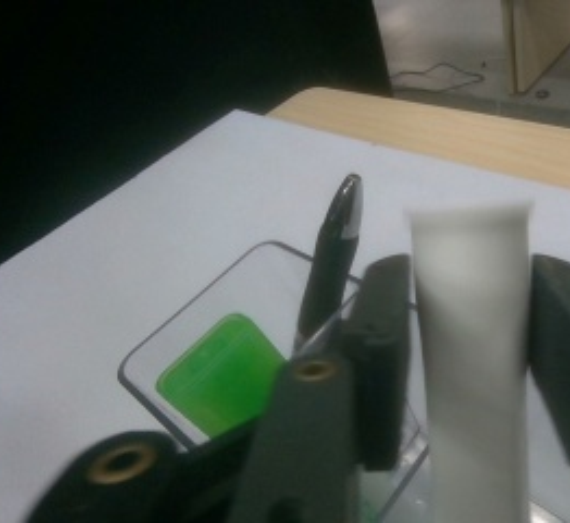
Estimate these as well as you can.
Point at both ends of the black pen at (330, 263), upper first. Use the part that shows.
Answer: (357, 175) and (303, 353)
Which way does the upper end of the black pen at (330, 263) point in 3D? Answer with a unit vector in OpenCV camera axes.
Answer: (0.21, -0.85, -0.49)
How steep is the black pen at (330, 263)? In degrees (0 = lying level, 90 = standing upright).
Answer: 54°
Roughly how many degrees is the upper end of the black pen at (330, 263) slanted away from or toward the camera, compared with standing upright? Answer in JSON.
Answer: {"direction": "away", "degrees": 4}
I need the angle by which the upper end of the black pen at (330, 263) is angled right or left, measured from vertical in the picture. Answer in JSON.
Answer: {"direction": "right", "degrees": 17}
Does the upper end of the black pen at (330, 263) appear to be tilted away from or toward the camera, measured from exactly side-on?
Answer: Toward
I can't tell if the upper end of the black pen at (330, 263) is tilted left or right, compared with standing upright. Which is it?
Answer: Right
